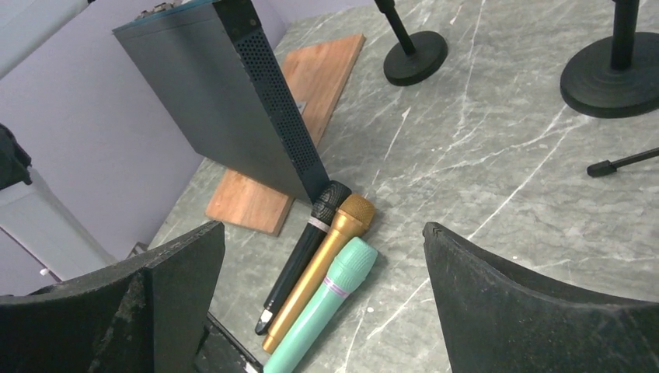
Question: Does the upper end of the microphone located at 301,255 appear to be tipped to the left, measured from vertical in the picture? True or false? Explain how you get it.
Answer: Ends: upper 340,183; lower 257,334
Result: False.

